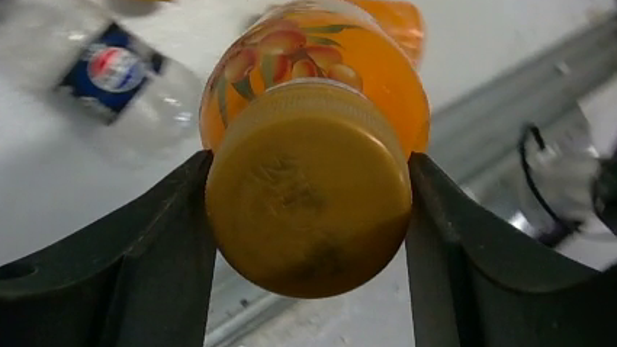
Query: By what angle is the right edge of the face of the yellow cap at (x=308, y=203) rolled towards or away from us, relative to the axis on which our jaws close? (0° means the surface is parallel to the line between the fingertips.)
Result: away by 3°
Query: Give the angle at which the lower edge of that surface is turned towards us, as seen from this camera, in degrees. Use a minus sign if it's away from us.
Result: -25
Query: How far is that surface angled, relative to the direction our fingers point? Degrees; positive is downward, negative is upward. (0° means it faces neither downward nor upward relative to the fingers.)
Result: -36
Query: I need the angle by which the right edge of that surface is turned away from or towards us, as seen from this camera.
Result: away by 1°
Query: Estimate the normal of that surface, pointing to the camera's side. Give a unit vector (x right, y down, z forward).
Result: [0.01, 0.38, -0.93]
